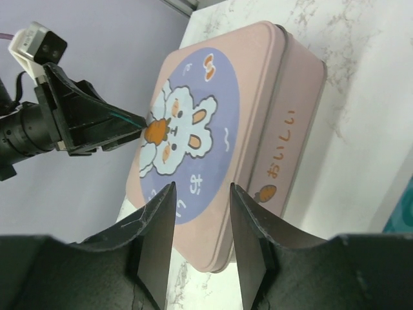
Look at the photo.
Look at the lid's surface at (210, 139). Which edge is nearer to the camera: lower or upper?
Lower.

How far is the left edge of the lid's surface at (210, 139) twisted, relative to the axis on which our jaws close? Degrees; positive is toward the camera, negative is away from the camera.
-50

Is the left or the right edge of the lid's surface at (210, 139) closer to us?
Right.

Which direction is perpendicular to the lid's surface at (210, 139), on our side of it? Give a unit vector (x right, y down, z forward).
[-0.77, -0.20, -0.61]

